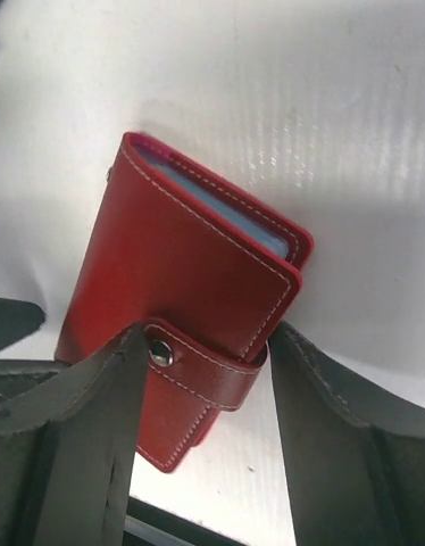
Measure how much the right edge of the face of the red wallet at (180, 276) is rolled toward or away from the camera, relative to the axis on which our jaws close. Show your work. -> Normal (right, down, forward): [-0.48, 0.23, -0.84]
Line between the fingertips: [1.00, 0.00, -0.02]
Result: toward by 28°
